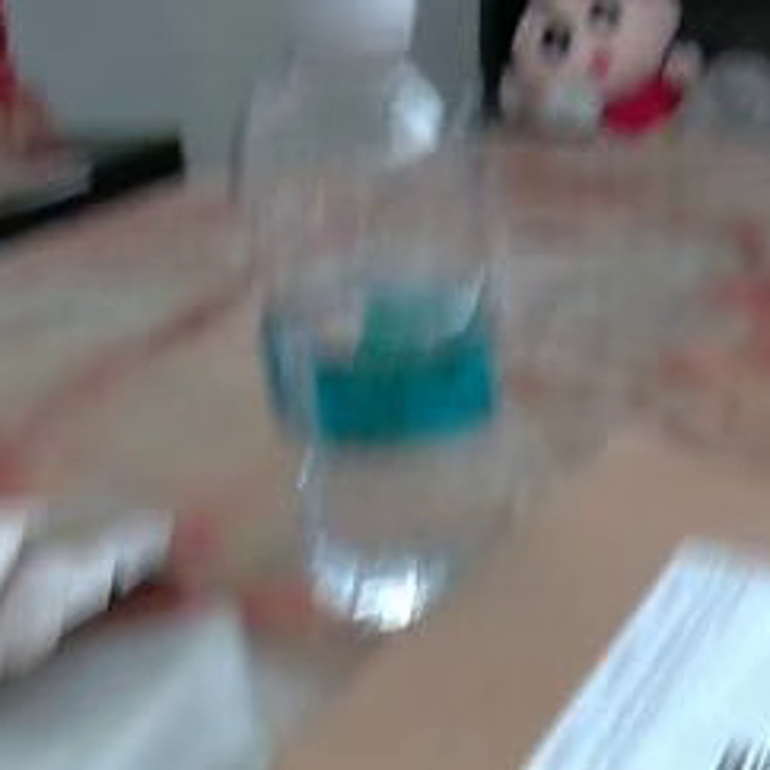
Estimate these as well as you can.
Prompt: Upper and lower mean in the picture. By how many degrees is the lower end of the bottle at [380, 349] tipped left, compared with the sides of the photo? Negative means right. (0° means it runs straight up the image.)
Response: -7

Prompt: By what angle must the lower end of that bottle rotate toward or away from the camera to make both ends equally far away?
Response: Turn it 5° toward the camera.

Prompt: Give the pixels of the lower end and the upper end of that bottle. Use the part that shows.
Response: [414, 629] and [341, 30]

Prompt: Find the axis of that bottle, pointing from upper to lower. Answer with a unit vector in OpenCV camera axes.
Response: [0.09, 0.99, 0.10]

